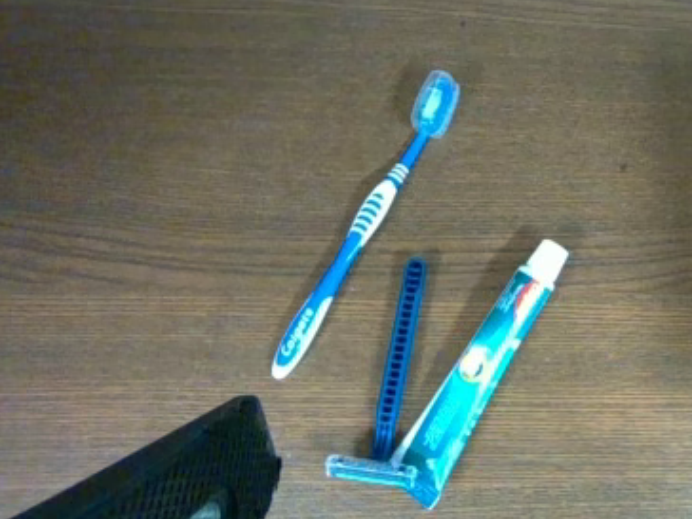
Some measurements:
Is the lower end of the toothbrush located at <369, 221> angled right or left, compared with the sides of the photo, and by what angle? left by 32°
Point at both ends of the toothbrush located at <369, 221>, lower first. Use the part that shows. <273, 376> and <457, 79>
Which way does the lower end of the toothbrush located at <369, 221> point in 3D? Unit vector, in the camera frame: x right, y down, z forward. (-0.50, 0.86, -0.04)
